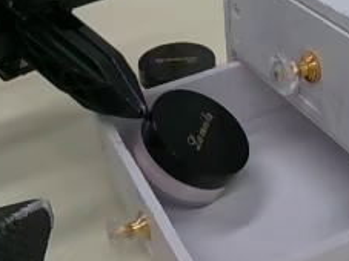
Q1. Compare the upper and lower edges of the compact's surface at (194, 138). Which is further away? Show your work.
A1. Normal (right, down, forward): x=0.40, y=-0.56, z=-0.73
Result: the upper edge

